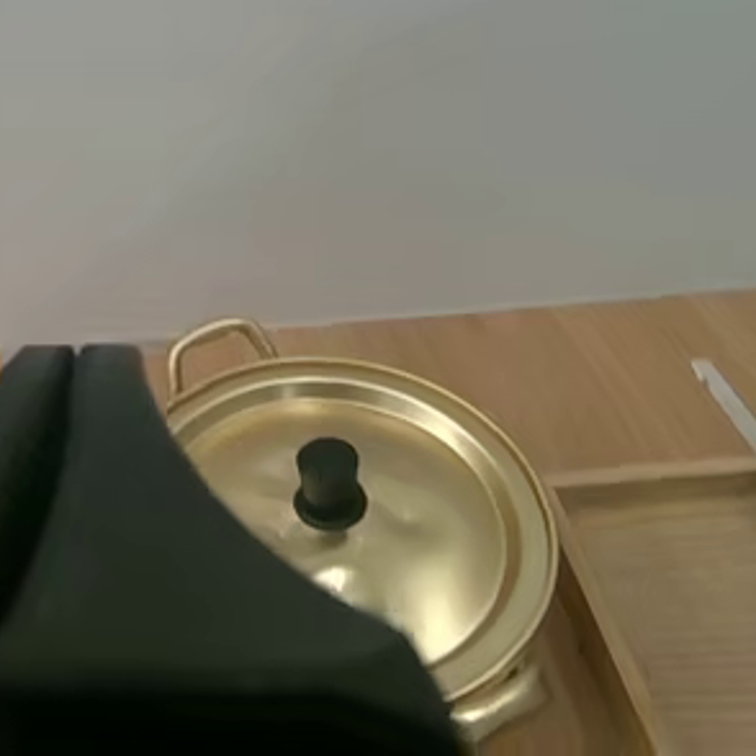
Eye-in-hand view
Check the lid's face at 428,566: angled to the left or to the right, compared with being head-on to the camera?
Right.

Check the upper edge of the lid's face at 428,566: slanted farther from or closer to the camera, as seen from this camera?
Farther.

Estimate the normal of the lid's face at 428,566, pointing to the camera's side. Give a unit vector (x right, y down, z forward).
(0.12, -0.76, -0.64)

